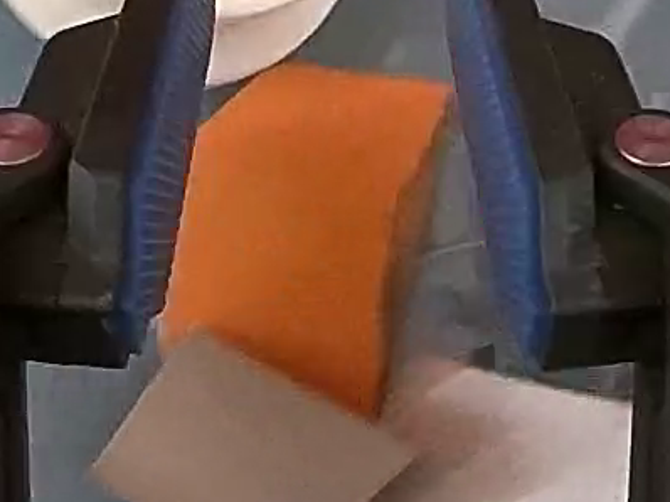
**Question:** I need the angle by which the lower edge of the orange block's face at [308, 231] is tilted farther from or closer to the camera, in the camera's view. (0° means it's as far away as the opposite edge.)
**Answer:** Closer by 6 deg.

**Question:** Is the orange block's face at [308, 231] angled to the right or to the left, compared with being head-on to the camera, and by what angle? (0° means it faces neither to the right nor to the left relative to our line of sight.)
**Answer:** Left by 10 deg.

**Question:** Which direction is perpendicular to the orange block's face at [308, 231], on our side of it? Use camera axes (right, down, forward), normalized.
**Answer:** [-0.15, -0.09, -0.99]

